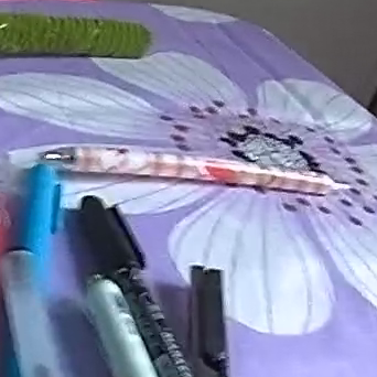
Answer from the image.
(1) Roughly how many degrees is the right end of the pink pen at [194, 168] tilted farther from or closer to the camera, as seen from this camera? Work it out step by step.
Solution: Ends: right [347, 190]; left [40, 158]
Axis, left to right (right, down, forward): x=0.89, y=0.08, z=0.44
Result: farther from the camera by 28 deg
